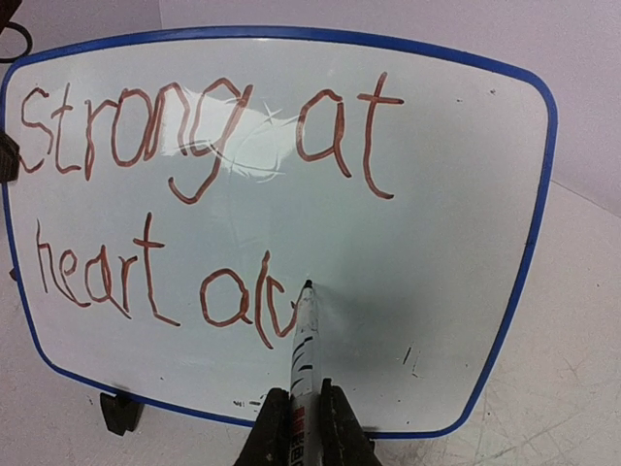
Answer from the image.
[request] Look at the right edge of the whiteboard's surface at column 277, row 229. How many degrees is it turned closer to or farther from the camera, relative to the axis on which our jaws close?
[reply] closer to the camera by 5 deg
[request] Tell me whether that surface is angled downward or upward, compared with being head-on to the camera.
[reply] downward
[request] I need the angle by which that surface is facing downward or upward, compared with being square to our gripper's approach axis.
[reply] upward by 9 deg
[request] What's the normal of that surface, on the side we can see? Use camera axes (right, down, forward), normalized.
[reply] (-0.06, 0.29, -0.96)
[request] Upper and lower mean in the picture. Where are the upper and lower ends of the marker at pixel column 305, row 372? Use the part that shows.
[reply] column 307, row 280 and column 304, row 465
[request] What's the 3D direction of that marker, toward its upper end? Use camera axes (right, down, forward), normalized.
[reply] (0.00, -0.36, 0.93)
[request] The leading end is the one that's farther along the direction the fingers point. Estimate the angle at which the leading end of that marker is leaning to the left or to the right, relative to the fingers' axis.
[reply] to the right by 1 deg
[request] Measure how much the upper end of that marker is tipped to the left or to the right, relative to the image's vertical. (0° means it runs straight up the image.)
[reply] to the right by 1 deg
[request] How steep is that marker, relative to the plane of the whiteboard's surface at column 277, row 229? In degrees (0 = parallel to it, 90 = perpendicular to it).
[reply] 85 deg
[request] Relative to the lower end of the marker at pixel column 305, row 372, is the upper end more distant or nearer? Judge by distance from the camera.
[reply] more distant
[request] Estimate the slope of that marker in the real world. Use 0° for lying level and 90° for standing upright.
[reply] 27 deg
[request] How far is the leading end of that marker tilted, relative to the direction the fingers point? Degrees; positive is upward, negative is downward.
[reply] -5
